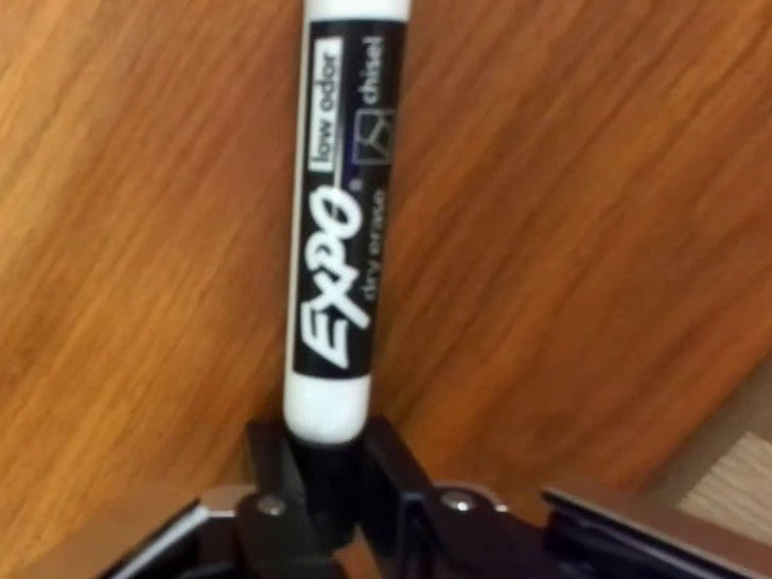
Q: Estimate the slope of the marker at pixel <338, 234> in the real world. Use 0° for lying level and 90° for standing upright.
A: 0 degrees
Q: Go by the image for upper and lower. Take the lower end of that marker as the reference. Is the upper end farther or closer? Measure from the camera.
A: Closer
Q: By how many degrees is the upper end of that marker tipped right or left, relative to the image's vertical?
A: Right by 4 degrees
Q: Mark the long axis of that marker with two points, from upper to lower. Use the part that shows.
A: <356, 0> and <322, 445>
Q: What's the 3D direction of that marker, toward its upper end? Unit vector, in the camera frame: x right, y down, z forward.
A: x=0.08, y=-0.97, z=-0.22
